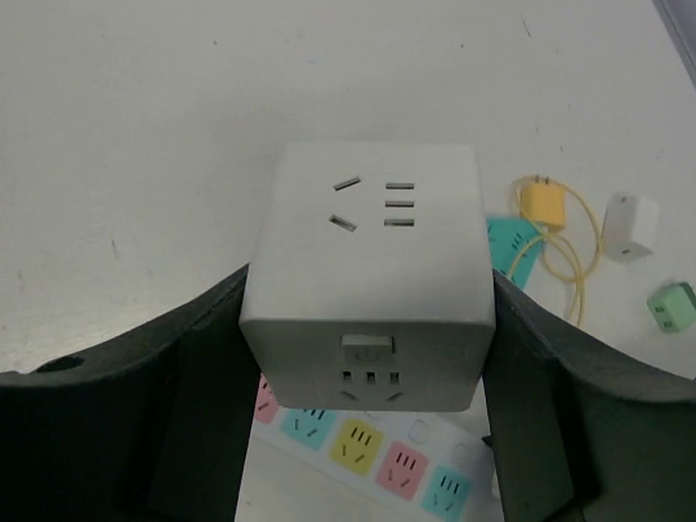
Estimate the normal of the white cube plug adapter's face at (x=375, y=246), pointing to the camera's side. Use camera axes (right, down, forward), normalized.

[-0.06, -0.53, -0.85]

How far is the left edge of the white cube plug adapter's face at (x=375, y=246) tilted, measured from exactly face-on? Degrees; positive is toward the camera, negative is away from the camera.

-1

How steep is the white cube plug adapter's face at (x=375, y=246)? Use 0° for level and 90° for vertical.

26 degrees

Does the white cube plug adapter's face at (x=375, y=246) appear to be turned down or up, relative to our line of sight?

up

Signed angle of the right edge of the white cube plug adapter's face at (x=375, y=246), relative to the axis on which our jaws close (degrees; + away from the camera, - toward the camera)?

1

